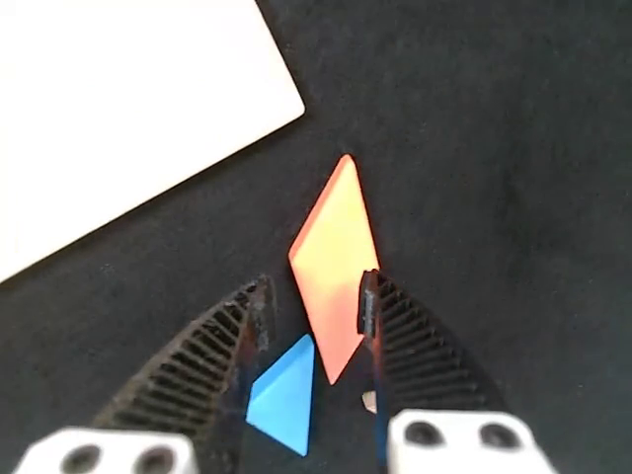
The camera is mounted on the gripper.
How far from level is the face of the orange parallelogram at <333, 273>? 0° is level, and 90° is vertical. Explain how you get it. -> Normal (right, down, forward): x=0.18, y=0.37, z=-0.91
Up: x=0.19, y=0.36, z=-0.91
Result: 0 deg.
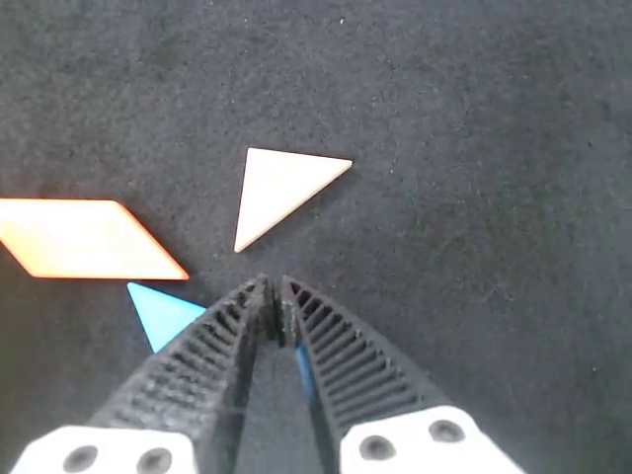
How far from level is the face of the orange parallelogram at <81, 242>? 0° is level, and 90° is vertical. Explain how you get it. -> Normal (right, down, forward): x=0.02, y=-0.09, z=-1.00
Up: x=0.01, y=-0.10, z=-0.99
Result: 1 deg.
